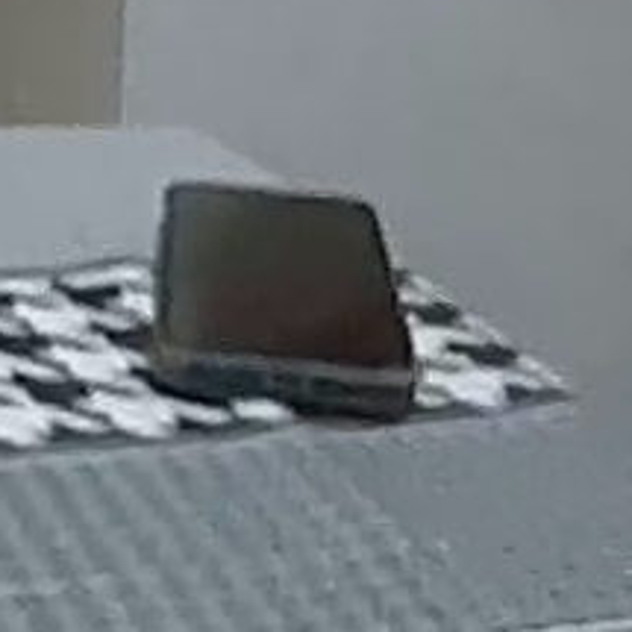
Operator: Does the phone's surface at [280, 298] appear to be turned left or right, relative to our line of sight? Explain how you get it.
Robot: Normal (right, down, forward): (0.12, -0.92, -0.36)
Result: Right
